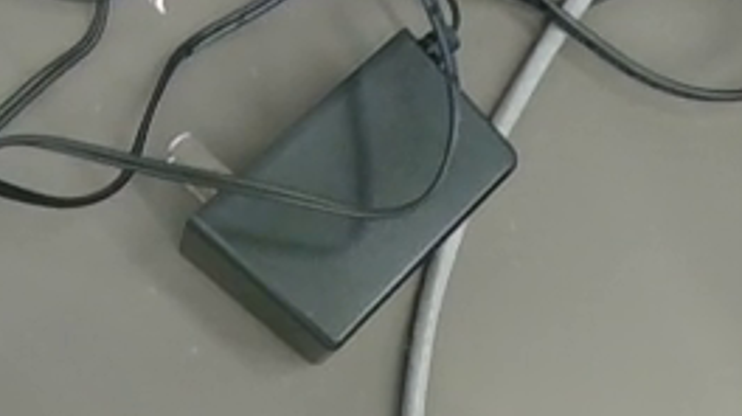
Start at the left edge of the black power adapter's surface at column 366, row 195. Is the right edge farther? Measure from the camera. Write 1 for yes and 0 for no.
1

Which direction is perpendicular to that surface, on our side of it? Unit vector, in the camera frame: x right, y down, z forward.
[0.23, -0.25, -0.94]

